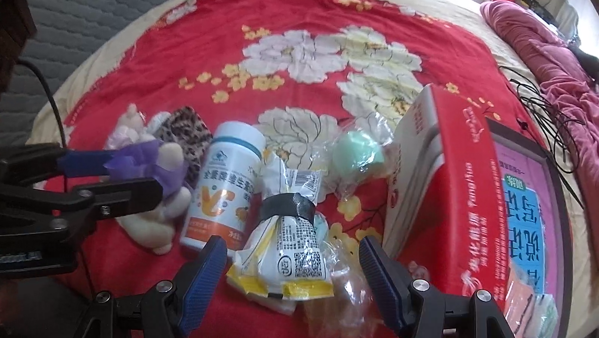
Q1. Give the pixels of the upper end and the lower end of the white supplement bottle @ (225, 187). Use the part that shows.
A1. (244, 123) and (211, 253)

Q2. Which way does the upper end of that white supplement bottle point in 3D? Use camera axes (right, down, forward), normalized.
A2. x=0.12, y=-0.88, z=0.45

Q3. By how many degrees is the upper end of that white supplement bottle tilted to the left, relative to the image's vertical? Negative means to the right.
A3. -14

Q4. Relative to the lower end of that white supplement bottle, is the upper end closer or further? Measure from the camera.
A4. Further

